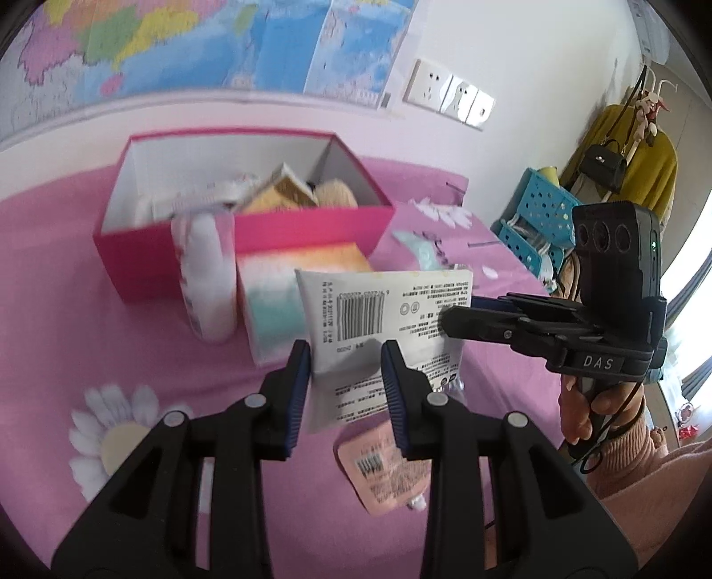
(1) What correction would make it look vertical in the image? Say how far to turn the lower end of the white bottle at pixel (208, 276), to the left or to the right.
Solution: Turn it 7 deg left.
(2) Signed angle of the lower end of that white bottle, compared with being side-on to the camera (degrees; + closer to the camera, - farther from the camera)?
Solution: -39
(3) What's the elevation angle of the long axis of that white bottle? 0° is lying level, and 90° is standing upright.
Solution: 79 deg.
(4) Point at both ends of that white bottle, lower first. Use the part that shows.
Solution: (219, 342) and (202, 209)
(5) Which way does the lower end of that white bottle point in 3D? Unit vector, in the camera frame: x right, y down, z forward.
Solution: (-0.22, 0.77, 0.60)
